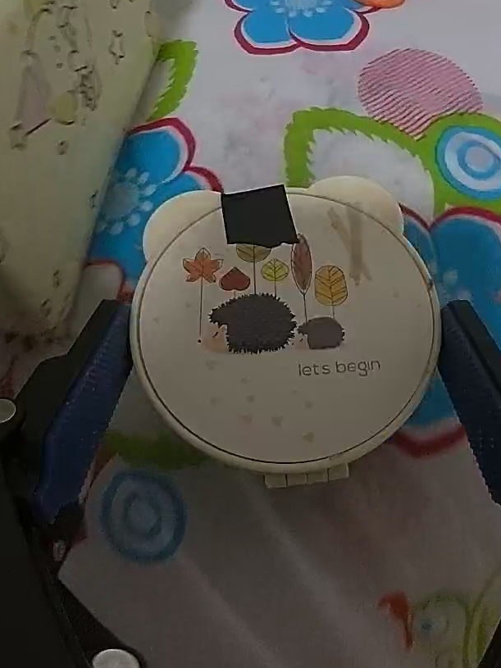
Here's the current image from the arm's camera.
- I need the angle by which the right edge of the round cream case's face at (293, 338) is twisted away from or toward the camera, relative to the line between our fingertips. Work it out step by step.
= Normal (right, down, forward): [-0.08, -0.35, -0.93]
Line between the fingertips: [1.00, 0.01, -0.06]
Result: 2 deg toward the camera.
